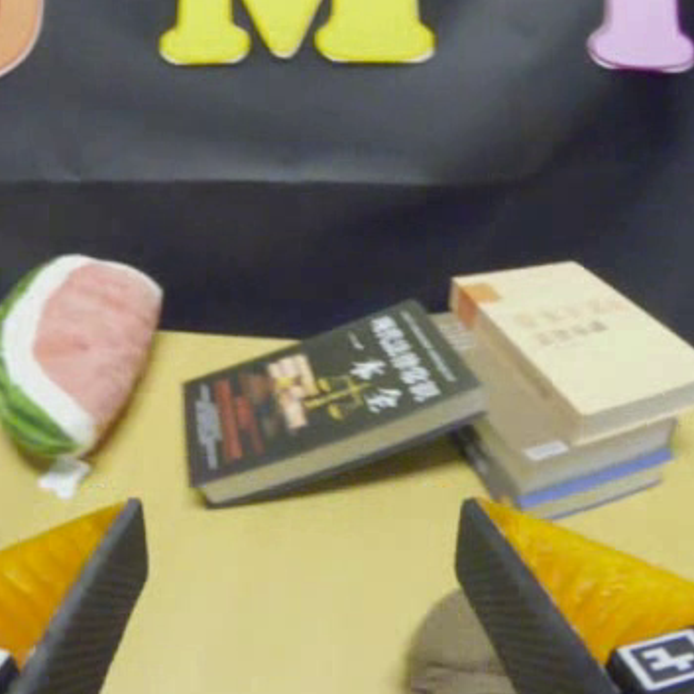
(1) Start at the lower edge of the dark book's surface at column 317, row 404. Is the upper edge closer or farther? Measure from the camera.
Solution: Farther.
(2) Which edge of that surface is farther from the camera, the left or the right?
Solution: Left.
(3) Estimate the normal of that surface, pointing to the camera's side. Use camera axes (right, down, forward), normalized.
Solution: x=-0.31, y=-0.70, z=-0.64
